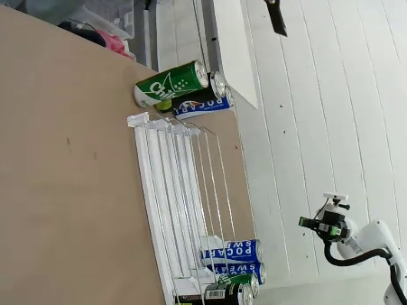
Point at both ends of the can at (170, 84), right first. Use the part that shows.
(206, 72) and (134, 98)
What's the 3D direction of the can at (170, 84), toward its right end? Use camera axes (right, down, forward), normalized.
x=0.88, y=-0.21, z=-0.41
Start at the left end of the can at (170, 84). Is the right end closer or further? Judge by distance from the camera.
closer
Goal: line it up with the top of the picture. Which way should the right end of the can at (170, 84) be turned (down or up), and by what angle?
turn it 20 deg down
